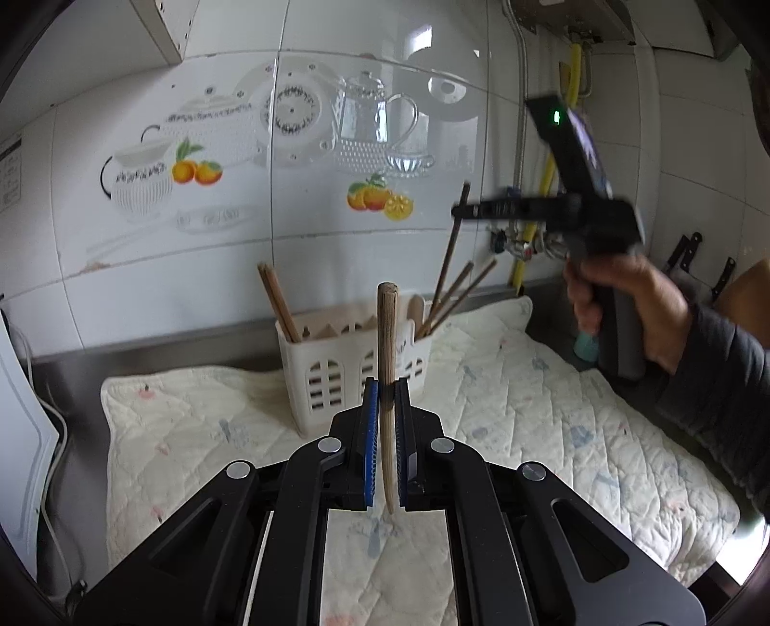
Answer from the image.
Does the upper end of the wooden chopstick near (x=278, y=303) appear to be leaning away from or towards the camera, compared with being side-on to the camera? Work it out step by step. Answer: Ends: upper (x=262, y=262); lower (x=295, y=344)
Axis, lower to upper (right, down, forward): (-0.01, -0.65, -0.76)
Result: towards
